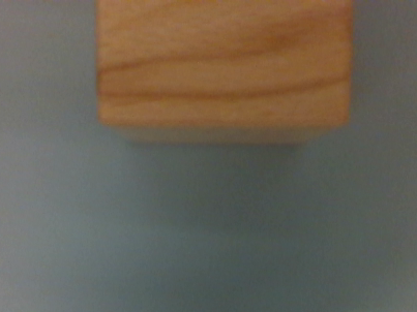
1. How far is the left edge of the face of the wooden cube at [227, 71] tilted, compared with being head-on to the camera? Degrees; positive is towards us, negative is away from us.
3
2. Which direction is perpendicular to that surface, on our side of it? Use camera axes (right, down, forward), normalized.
(0.02, 0.04, -1.00)
